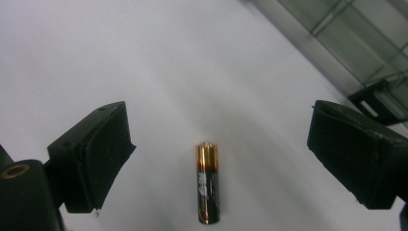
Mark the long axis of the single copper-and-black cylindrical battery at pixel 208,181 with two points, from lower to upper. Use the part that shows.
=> 209,223 and 206,142
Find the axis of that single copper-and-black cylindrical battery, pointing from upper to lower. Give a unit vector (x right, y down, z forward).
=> (0.03, 1.00, -0.07)
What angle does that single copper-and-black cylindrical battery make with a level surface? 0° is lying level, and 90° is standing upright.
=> 1 degree.
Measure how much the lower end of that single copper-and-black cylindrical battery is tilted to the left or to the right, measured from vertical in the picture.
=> Right by 2 degrees.
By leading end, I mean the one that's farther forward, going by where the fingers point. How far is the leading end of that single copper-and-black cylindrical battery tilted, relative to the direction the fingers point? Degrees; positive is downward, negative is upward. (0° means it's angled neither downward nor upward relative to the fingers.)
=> -68
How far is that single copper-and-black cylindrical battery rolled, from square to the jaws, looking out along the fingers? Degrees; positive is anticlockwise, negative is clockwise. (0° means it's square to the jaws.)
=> 2
